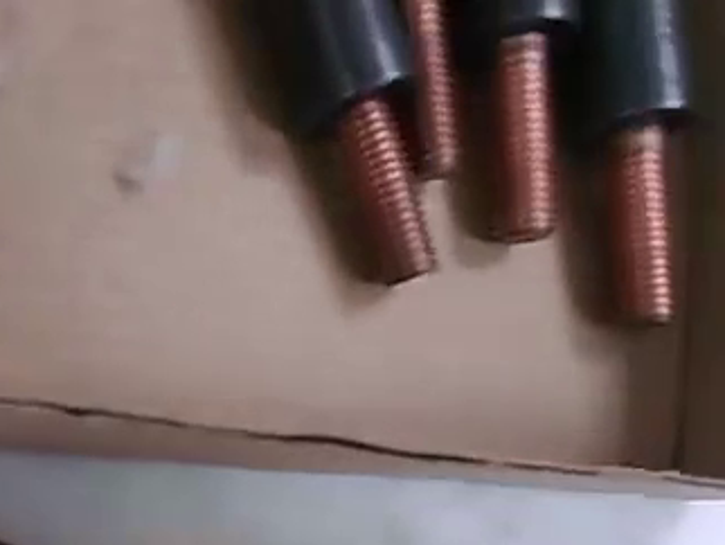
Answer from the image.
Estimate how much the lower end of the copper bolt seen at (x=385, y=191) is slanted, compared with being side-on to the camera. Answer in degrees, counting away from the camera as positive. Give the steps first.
Ends: lower (x=414, y=277); upper (x=355, y=102)
Axis, upper to lower (right, down, forward): x=0.35, y=0.94, z=-0.05
Result: -6

